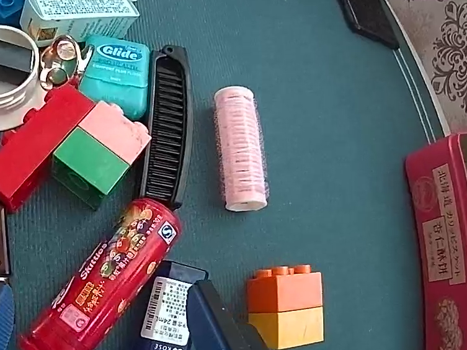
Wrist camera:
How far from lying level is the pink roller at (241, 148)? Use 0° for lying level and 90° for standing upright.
0°

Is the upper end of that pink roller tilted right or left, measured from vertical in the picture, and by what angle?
Left by 6°

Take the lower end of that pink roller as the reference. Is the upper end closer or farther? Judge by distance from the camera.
Farther

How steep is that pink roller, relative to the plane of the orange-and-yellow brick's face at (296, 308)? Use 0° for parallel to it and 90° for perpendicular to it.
0°

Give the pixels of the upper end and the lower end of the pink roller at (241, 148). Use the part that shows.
(232, 86) and (246, 211)

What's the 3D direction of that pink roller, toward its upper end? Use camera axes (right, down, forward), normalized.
[-0.08, -0.94, 0.32]

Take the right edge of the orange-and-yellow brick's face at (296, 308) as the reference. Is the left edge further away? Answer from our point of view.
No

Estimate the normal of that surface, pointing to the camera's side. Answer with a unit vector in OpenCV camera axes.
[0.45, -0.32, -0.83]

